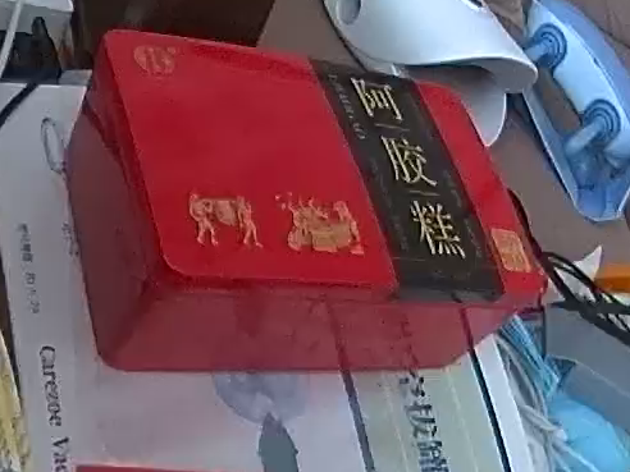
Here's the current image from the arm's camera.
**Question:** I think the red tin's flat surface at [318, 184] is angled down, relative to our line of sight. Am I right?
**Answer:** No.

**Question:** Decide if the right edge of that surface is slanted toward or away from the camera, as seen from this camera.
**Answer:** Away from the camera.

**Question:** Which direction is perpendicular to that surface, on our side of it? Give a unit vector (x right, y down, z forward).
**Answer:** x=0.49, y=-0.54, z=-0.68

